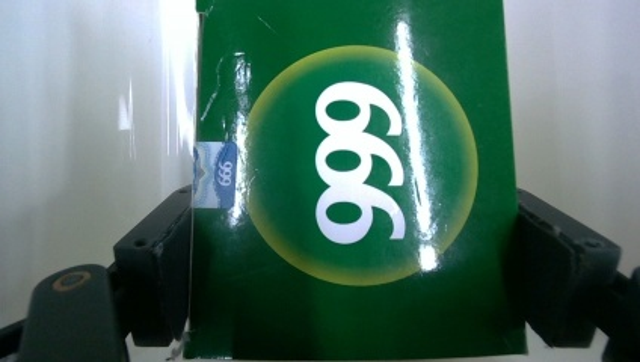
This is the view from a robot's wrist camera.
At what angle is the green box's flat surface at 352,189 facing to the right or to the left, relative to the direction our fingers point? 1° to the right
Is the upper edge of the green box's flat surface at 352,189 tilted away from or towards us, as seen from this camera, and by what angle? 2° away from us
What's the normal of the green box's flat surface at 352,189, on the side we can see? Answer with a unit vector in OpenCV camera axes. x=0.03, y=-0.05, z=-1.00
